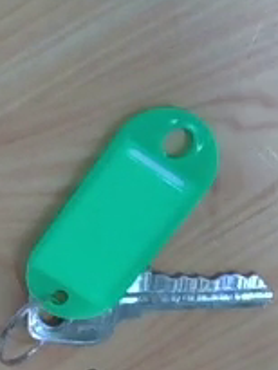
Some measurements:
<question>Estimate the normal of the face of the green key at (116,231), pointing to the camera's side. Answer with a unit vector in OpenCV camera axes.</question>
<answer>[0.20, 0.35, -0.92]</answer>
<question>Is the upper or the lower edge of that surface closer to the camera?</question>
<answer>the upper edge</answer>
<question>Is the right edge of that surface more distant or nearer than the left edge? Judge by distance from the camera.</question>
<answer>more distant</answer>
